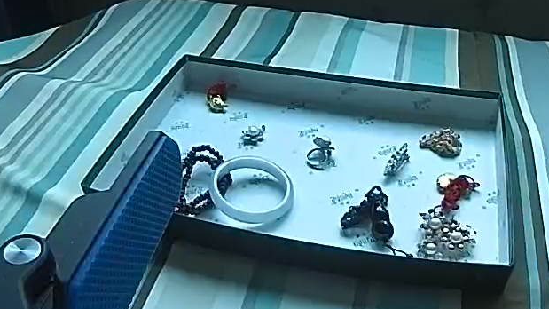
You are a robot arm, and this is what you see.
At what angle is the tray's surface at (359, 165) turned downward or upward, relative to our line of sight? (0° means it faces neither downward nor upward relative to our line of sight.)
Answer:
upward by 46°
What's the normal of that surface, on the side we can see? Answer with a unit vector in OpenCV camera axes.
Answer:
x=-0.06, y=-0.73, z=-0.68
